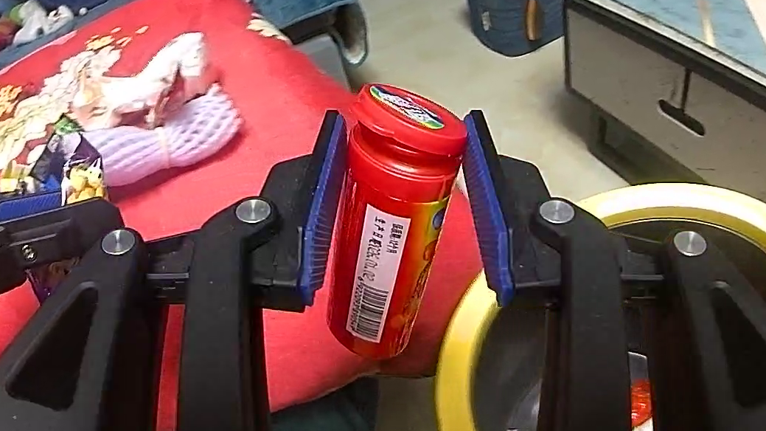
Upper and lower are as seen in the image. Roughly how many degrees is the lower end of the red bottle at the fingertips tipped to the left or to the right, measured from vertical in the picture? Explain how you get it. Ends: lower (357, 355); upper (421, 92)
Result: 14° to the left
